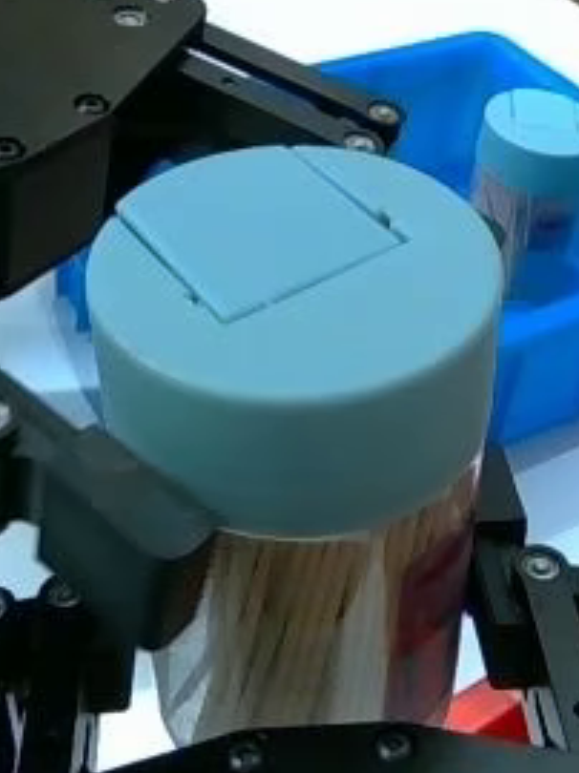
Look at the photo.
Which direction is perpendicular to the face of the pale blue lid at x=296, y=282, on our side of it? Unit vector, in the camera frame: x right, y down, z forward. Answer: (0.01, -0.70, -0.72)
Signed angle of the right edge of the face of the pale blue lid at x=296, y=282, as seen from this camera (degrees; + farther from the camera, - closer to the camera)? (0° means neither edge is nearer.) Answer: 1
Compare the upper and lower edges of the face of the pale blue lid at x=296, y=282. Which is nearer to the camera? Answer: the lower edge
